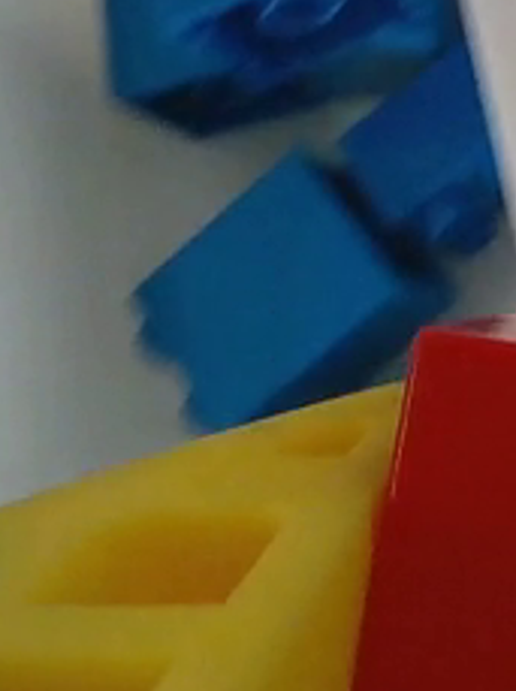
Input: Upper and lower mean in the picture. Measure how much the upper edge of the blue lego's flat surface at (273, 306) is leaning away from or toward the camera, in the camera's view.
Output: away by 4°
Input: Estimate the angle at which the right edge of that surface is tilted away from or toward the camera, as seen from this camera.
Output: toward by 28°
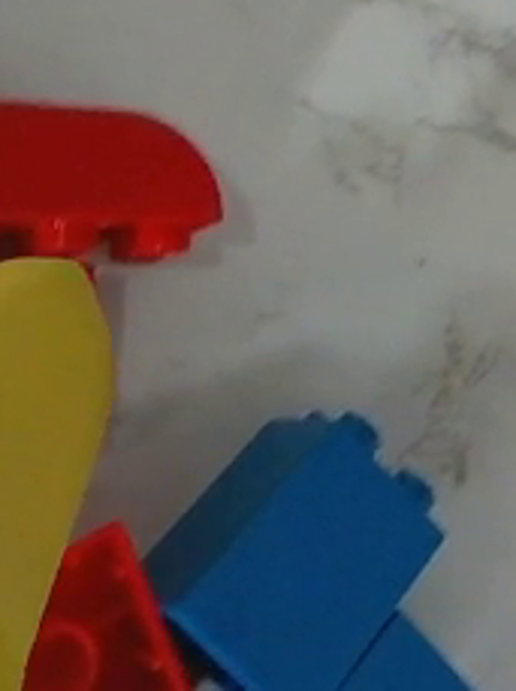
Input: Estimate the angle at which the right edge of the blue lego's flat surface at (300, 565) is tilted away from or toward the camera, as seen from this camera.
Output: away by 22°
